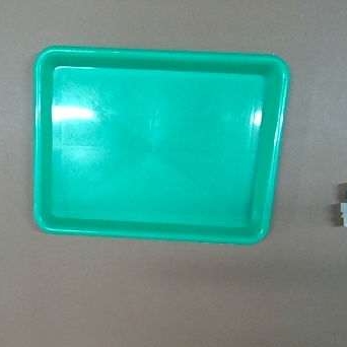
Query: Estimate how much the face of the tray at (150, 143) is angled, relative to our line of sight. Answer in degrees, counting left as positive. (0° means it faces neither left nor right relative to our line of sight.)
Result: -3
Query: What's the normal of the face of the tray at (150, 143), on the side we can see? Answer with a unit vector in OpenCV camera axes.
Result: (0.10, 0.06, -0.99)
